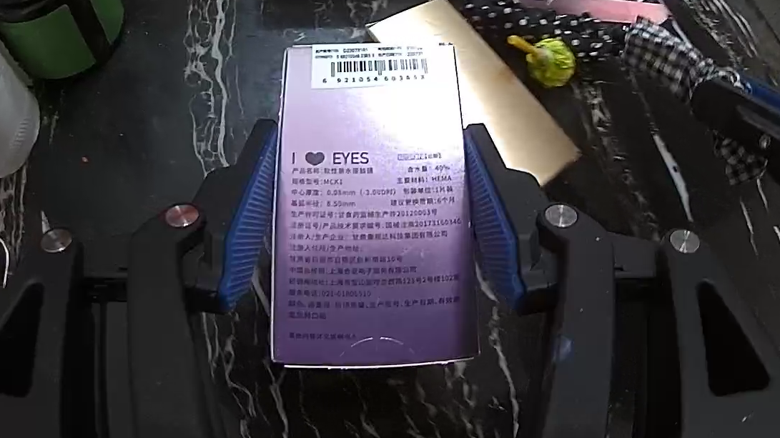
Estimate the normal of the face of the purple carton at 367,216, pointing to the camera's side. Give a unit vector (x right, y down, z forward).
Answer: [0.06, -0.13, -0.99]
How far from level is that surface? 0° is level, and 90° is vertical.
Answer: 10°.
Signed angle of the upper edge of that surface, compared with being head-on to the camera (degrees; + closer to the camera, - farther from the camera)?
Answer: -8
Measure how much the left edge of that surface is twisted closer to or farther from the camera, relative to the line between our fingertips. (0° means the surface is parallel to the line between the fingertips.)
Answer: 0°.
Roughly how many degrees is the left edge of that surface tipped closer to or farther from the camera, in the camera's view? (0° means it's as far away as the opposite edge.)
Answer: Closer by 1°.
